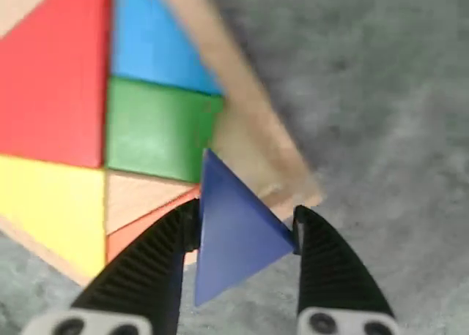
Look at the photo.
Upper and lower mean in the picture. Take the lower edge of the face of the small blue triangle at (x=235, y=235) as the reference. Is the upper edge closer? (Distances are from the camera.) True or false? True
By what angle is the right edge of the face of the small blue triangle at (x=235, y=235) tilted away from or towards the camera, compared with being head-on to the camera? Towards the camera by 5 degrees
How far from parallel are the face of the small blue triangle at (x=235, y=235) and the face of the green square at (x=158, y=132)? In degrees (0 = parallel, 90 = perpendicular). 9 degrees
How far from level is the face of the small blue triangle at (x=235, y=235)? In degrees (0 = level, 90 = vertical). 12 degrees
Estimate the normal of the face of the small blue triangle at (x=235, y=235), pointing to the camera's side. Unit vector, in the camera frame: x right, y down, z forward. [-0.08, 0.42, -0.91]
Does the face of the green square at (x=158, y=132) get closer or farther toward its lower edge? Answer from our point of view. Farther
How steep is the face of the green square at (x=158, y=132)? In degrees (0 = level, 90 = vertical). 3 degrees
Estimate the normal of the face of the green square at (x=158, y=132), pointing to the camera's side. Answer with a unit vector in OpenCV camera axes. [-0.02, 0.55, -0.84]
